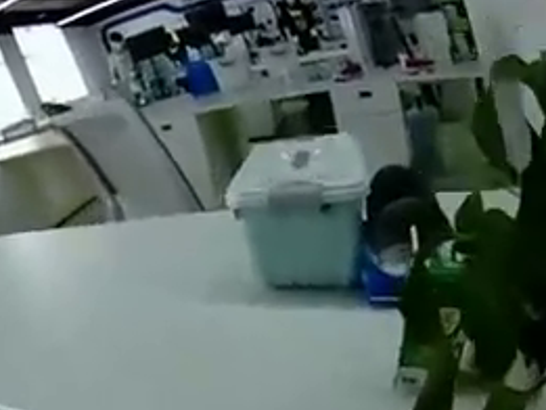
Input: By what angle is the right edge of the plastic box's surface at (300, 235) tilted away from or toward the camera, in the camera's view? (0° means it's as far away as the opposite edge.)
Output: toward by 3°
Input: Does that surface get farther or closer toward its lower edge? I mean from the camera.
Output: farther
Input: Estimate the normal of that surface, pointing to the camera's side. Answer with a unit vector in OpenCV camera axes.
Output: x=-0.09, y=0.42, z=-0.90
